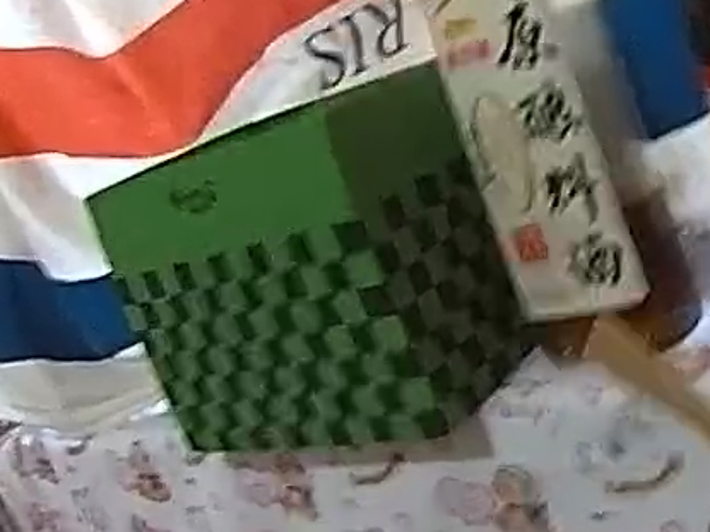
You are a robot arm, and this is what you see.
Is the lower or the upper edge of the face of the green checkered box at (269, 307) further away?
lower
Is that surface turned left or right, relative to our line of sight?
left
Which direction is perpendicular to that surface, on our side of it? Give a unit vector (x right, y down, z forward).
(-0.58, 0.39, -0.71)
